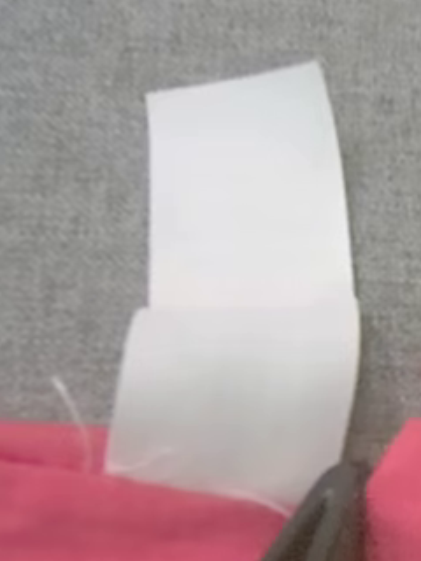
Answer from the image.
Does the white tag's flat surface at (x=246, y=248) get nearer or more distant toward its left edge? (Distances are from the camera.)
more distant
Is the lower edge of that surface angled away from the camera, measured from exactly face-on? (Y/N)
N
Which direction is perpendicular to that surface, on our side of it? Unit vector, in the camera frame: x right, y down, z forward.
(-0.16, -0.53, -0.83)
